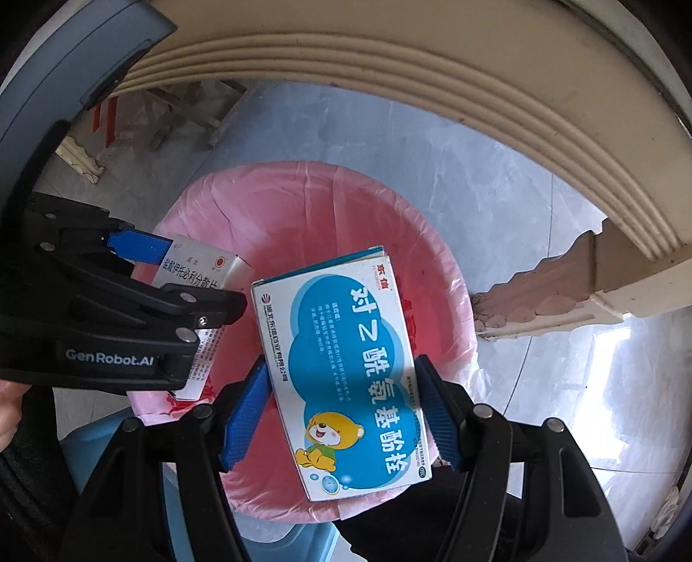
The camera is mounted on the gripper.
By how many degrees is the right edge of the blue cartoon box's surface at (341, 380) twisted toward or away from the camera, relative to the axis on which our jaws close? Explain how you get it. Normal (right, down, forward): [-0.02, -0.13, -0.99]
Line between the fingertips: [1.00, 0.00, 0.01]
Result: Toward by 2 deg.
